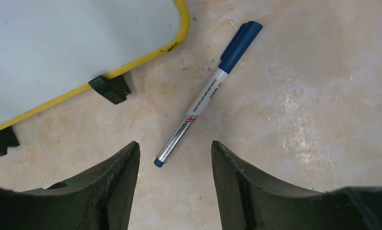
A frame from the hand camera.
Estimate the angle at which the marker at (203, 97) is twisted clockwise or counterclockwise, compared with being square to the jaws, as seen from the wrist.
clockwise by 34°
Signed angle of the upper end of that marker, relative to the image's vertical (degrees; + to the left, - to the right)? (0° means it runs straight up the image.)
-34
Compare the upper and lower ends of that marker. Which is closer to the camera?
the upper end
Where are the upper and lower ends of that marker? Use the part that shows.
(255, 21) and (156, 166)
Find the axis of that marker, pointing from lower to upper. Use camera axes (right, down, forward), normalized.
(0.54, -0.79, -0.29)
